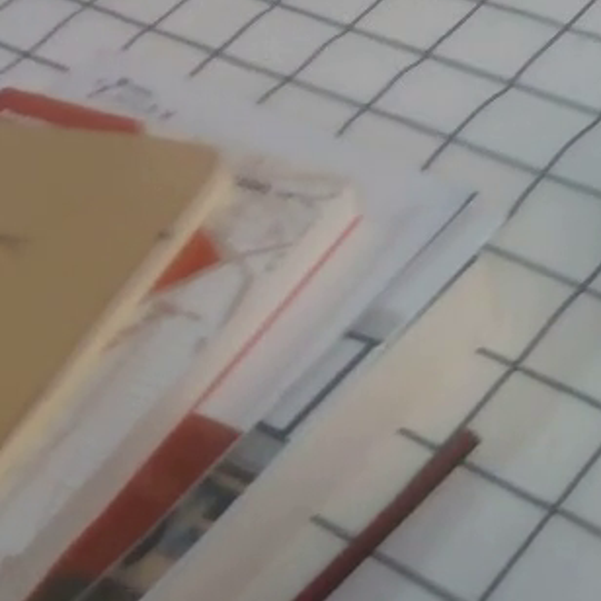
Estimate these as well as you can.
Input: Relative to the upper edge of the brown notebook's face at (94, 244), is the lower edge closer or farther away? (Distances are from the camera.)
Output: Closer
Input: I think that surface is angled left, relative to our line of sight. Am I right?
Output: Yes
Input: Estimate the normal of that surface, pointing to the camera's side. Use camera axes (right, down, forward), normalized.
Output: [-0.35, -0.65, -0.67]
